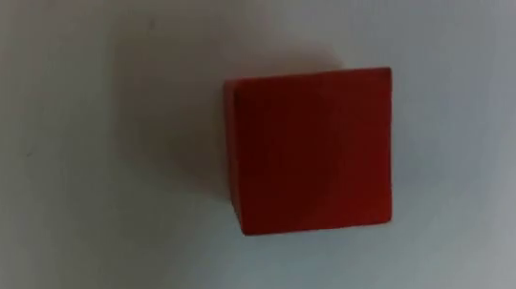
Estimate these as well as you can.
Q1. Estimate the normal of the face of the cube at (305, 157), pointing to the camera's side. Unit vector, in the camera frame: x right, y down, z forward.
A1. x=0.09, y=0.03, z=-1.00

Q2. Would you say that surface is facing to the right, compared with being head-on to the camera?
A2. yes

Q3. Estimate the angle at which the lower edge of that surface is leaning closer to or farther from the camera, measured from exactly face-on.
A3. 3° farther

